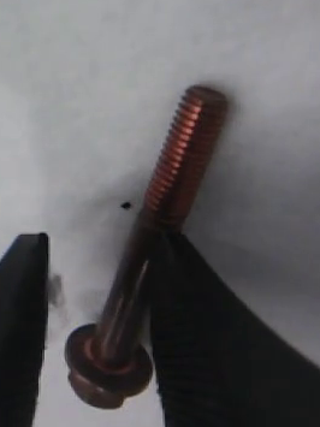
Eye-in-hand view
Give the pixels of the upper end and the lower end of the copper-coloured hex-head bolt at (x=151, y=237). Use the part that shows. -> (x=208, y=88) and (x=87, y=403)
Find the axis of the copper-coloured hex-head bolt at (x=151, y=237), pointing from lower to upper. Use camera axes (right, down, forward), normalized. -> (0.32, -0.82, -0.48)
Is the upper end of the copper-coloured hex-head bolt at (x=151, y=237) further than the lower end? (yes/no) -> no
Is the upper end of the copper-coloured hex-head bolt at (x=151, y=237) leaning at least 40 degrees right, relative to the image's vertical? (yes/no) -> no
